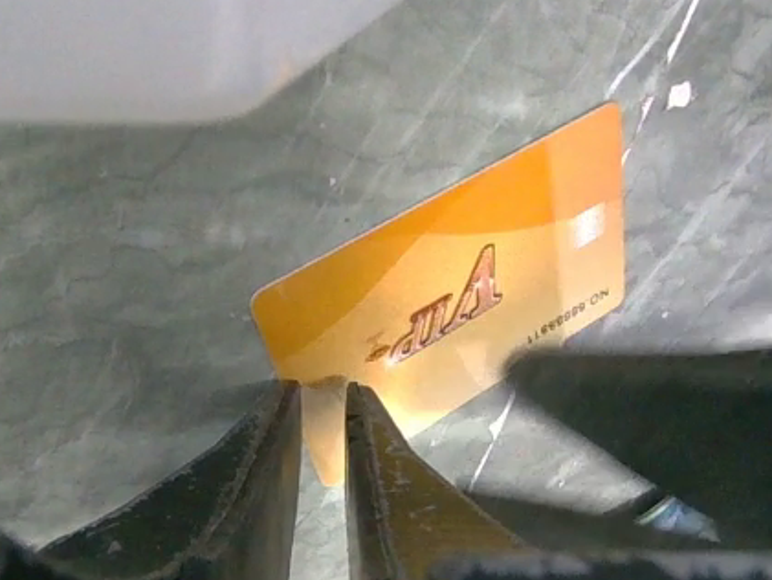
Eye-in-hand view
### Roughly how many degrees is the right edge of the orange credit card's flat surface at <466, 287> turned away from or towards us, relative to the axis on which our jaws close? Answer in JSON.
{"direction": "away", "degrees": 30}

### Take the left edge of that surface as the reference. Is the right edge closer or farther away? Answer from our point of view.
Farther away.

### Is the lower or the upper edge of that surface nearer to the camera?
The upper edge.

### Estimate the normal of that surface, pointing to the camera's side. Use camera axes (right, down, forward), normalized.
[0.53, 0.44, -0.73]

